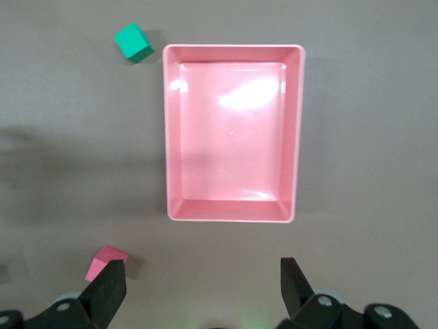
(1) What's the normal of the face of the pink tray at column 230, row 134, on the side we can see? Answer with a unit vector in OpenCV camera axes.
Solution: x=-0.05, y=0.20, z=-0.98
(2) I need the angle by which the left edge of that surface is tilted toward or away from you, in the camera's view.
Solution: 0°.
